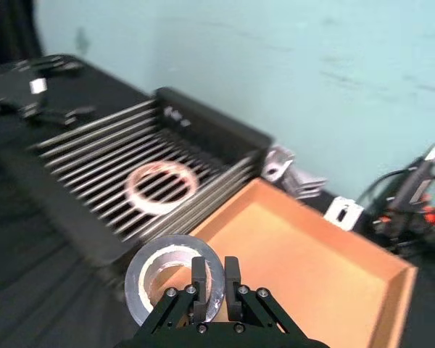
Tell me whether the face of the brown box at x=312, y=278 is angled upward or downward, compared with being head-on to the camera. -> upward
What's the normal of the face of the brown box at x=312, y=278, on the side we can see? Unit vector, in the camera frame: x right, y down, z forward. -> (0.11, -0.77, -0.63)
